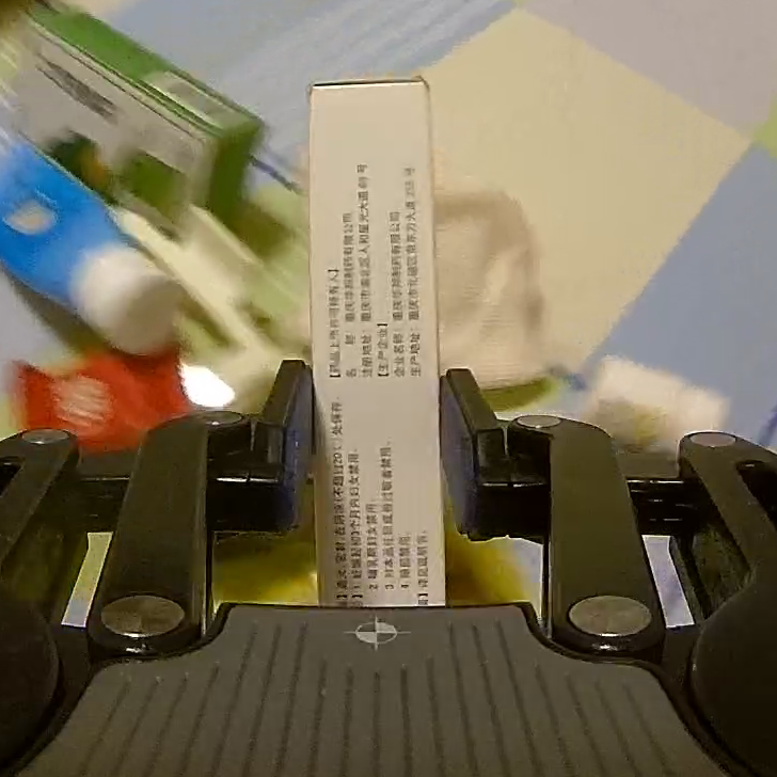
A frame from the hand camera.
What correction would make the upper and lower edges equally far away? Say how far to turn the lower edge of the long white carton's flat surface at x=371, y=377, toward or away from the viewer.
turn it away from the viewer by 1°

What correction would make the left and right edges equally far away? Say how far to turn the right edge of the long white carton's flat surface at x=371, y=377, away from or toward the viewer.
turn it away from the viewer by 3°

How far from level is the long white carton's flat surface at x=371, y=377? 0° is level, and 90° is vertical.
27°

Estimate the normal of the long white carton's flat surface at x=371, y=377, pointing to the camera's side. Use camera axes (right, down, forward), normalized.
x=-0.04, y=-0.01, z=-1.00

